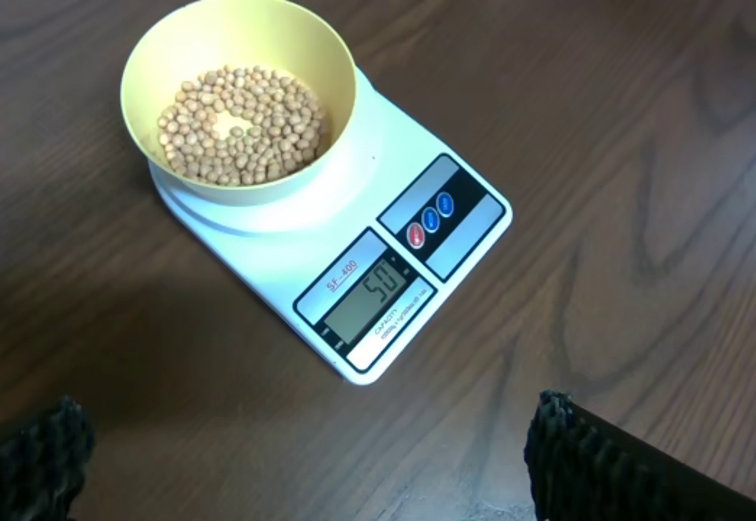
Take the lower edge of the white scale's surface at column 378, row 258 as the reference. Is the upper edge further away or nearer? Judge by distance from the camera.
Further away

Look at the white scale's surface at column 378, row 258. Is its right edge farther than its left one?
Yep

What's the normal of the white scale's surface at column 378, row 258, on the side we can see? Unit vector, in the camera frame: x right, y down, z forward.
(0.25, -0.29, -0.92)

